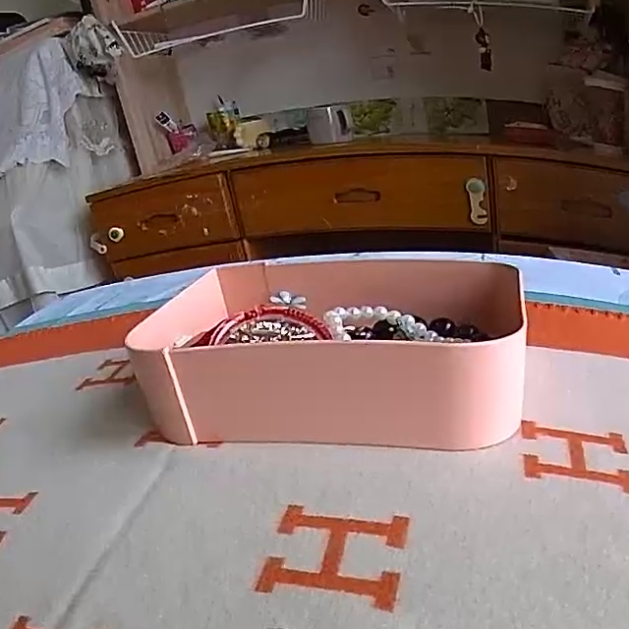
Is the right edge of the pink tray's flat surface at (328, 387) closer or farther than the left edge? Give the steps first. Normal (right, down, forward): [-0.25, 0.35, -0.90]
Result: closer
